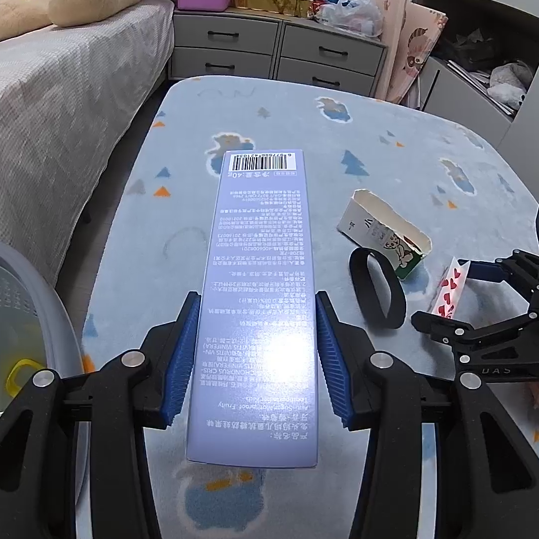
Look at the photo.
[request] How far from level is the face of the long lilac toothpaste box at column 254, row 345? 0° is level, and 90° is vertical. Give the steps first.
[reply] Normal (right, down, forward): [0.00, -0.48, -0.88]
Up: [0.17, -0.56, -0.81]
Result: 11 degrees
